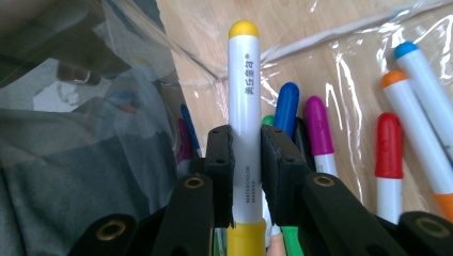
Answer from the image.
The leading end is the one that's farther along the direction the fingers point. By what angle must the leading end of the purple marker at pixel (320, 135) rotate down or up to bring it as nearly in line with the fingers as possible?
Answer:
Turn it down by 60 degrees.
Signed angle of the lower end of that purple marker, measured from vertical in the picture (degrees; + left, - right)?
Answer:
-12
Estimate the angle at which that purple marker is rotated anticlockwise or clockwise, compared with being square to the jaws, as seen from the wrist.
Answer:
Anticlockwise by 8 degrees.
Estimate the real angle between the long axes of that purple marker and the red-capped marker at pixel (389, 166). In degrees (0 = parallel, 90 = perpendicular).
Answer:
12 degrees.
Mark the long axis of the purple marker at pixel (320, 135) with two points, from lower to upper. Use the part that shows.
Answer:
(328, 176) and (312, 96)
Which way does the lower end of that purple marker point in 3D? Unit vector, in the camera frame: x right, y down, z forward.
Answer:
x=0.12, y=0.97, z=-0.20
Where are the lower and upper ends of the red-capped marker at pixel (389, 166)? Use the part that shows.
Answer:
(389, 222) and (388, 113)
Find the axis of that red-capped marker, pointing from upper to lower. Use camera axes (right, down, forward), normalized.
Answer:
x=-0.05, y=1.00, z=-0.08
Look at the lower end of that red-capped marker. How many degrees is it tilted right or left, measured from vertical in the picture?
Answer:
0 degrees.
